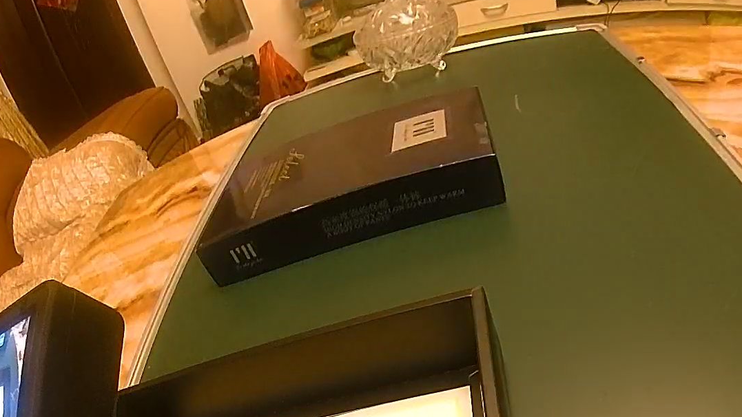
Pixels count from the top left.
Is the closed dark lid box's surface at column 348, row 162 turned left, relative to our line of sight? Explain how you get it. Normal (right, down, forward): x=-0.34, y=-0.79, z=-0.50
Result: Yes.
